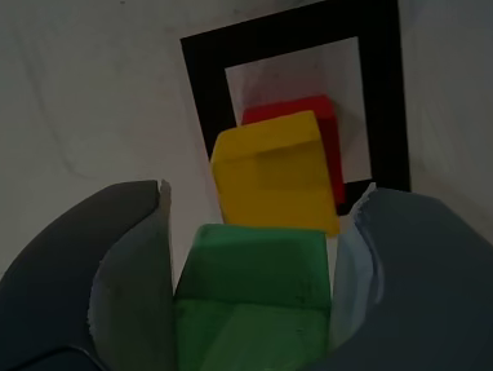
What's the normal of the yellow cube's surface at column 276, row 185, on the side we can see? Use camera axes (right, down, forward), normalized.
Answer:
(-0.05, 0.30, -0.95)
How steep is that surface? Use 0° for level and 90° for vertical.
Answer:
5 degrees
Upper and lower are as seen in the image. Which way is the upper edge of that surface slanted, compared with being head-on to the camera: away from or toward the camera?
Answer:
toward the camera
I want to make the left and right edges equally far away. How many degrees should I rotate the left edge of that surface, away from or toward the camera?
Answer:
0 degrees
